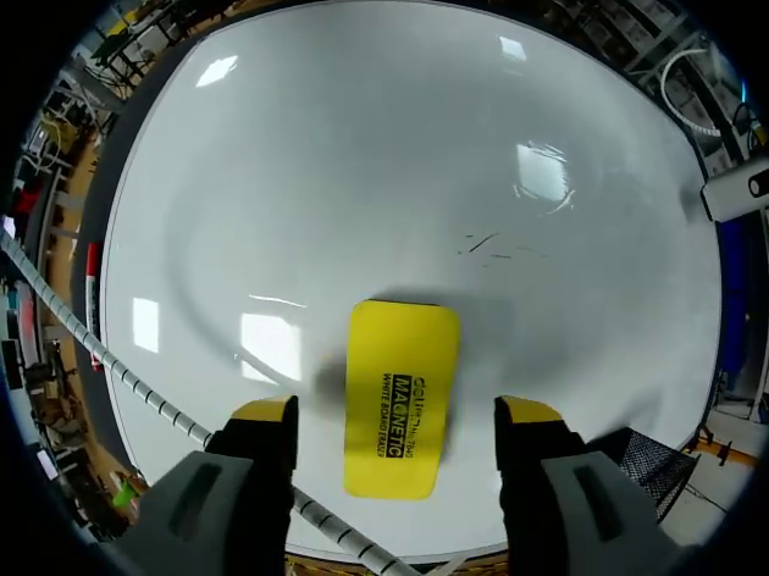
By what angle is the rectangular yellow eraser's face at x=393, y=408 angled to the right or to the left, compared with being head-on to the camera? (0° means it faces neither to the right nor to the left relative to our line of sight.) 2° right
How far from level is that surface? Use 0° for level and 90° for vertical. 1°
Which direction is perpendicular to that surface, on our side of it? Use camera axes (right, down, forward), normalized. [0.00, -0.06, -1.00]
